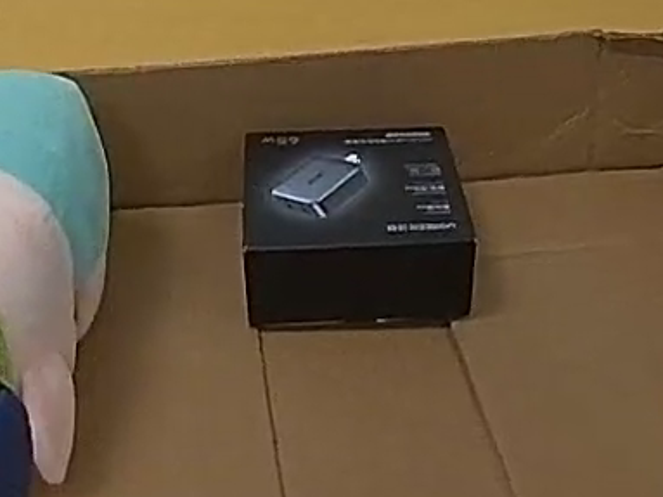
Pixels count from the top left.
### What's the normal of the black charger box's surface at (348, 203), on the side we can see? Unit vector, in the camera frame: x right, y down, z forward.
(0.00, -0.79, -0.61)

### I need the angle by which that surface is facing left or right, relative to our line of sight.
1° right

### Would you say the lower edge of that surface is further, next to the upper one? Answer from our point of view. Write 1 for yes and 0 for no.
0

